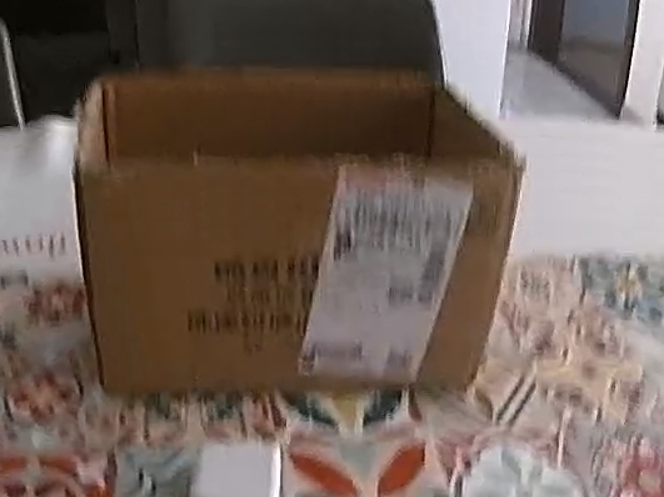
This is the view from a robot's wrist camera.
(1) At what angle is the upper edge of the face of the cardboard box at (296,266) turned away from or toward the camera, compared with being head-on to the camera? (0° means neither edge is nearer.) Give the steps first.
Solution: Normal (right, down, forward): [0.14, 0.52, -0.84]
Result: toward by 33°
